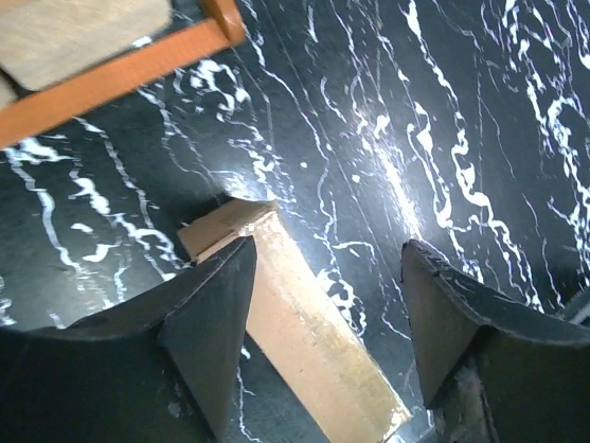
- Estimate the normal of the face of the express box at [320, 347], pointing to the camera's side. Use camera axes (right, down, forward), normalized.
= x=0.29, y=0.13, z=-0.95
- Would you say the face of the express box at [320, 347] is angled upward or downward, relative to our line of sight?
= Downward.
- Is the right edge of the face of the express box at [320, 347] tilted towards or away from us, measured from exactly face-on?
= Away from us.
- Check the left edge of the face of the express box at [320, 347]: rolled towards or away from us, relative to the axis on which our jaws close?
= Towards us.
